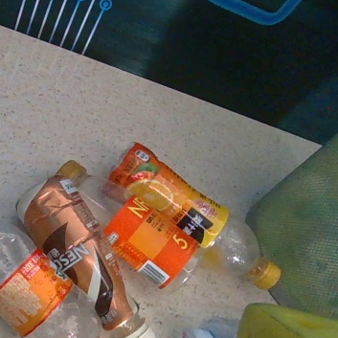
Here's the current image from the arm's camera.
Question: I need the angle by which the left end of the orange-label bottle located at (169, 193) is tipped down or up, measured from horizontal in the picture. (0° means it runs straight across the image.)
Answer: 38 degrees up.

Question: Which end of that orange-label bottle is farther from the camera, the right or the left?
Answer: Right.

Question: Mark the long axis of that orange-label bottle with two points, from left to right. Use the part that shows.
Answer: (122, 157) and (220, 232)

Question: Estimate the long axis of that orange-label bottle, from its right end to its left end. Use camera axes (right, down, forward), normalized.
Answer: (-0.77, -0.62, -0.15)

